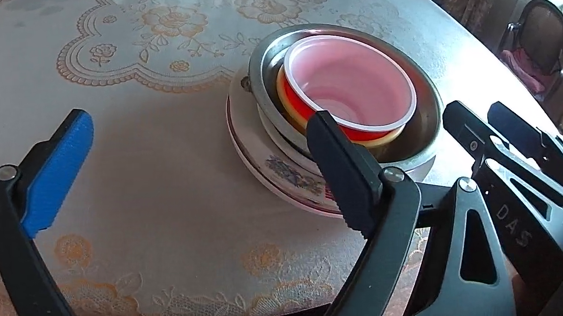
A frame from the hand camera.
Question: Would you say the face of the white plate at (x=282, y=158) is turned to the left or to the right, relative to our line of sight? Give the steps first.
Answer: Normal (right, down, forward): (0.18, -0.54, -0.82)
Result: to the right

